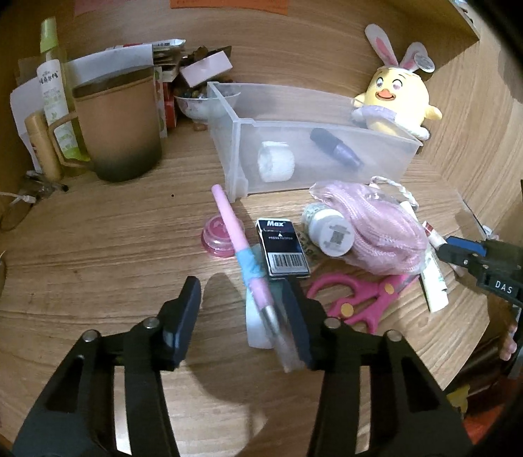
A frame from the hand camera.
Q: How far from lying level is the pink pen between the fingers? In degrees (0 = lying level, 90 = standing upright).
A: 1 degree.
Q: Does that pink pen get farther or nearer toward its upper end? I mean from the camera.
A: Farther.
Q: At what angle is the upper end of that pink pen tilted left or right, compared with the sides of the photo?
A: Left by 24 degrees.
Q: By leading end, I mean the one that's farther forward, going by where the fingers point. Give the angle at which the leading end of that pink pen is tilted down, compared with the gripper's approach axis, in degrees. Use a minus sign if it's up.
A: -33
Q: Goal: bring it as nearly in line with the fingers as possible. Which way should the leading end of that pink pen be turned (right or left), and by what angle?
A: Turn it right by 22 degrees.
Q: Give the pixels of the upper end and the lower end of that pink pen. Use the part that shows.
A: 214,185 and 294,369
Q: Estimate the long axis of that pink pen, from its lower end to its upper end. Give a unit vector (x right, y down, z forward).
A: (-0.38, -0.71, 0.59)
